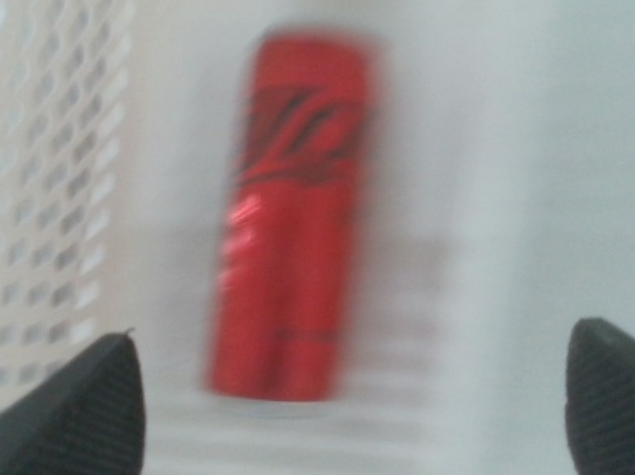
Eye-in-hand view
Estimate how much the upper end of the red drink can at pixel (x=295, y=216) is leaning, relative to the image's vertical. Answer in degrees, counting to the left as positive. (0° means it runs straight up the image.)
-7
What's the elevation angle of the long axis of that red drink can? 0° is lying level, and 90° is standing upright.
1°
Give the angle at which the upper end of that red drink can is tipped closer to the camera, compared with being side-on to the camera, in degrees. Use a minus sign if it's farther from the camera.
-2
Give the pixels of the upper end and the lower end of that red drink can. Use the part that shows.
(x=317, y=36) and (x=271, y=400)
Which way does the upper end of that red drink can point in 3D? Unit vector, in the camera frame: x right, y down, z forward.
[0.12, -0.99, 0.01]
